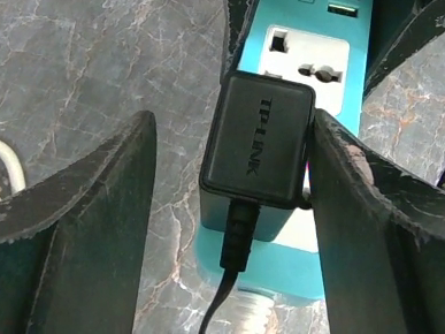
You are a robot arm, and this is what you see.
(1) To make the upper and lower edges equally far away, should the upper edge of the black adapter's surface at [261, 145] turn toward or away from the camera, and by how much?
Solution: Turn it 10° toward the camera
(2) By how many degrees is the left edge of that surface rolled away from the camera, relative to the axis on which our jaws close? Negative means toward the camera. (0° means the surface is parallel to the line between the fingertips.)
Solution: -4
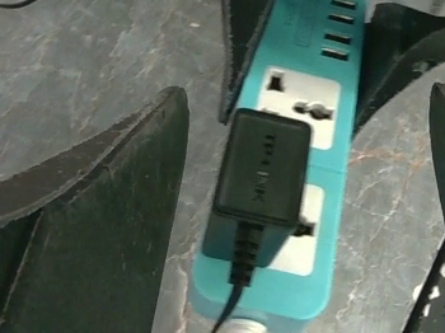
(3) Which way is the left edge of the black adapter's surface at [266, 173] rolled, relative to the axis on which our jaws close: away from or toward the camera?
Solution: Toward
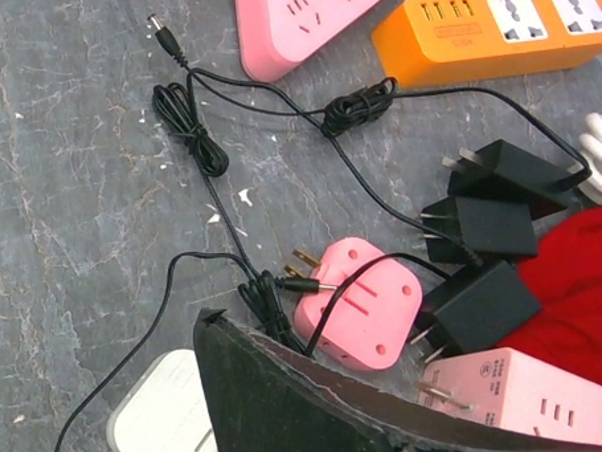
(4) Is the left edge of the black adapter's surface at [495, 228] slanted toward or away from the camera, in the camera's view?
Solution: Toward
